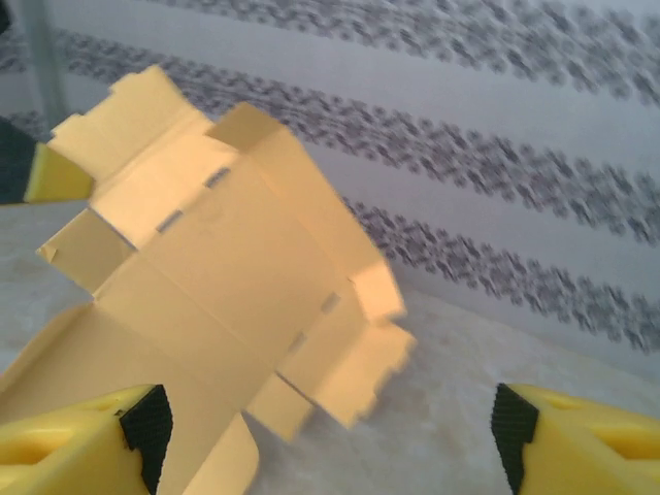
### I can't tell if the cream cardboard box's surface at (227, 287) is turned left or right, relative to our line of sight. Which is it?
Right.

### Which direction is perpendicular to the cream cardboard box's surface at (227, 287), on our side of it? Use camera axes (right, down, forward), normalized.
[0.55, 0.03, -0.83]

